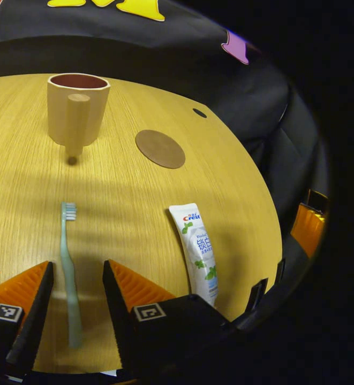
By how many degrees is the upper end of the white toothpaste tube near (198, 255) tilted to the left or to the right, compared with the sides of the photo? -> 10 deg left
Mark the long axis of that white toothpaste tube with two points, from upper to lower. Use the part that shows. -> (183, 201) and (202, 310)
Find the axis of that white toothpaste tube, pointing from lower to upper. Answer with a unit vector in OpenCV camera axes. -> (-0.32, -0.88, 0.36)
